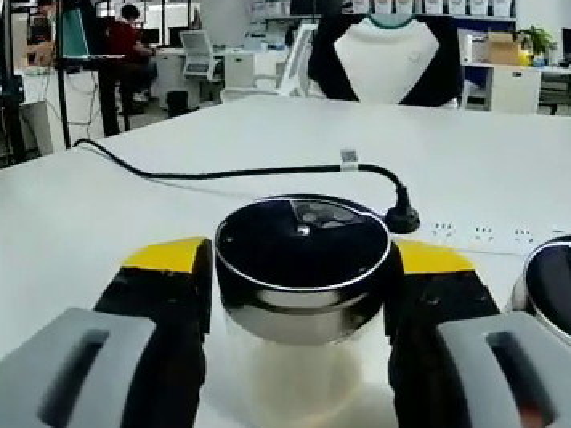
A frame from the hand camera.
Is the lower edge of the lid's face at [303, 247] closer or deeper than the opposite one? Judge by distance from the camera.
Closer.
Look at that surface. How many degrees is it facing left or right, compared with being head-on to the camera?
0°.
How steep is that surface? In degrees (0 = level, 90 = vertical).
7°.
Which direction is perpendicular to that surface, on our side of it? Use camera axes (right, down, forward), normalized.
x=-0.02, y=-0.80, z=-0.60
